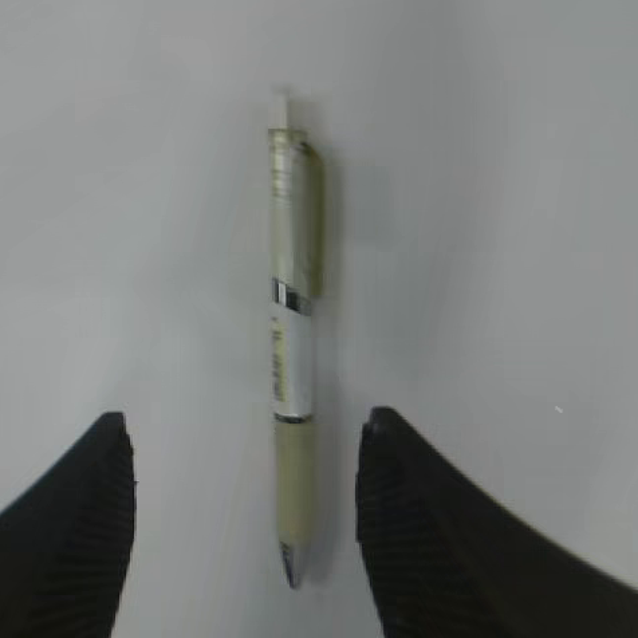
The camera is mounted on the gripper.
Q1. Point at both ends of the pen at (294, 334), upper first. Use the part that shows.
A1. (296, 94) and (292, 587)

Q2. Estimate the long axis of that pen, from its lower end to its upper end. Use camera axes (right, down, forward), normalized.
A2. [0.01, -0.99, -0.13]

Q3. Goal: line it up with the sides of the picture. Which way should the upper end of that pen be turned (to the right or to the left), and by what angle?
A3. turn it 1 deg left

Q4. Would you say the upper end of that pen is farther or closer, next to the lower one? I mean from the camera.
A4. closer

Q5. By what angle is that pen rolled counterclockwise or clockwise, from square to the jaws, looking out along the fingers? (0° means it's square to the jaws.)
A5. 0 deg

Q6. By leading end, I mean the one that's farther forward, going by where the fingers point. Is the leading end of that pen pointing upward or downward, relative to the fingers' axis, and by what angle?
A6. 71 deg up

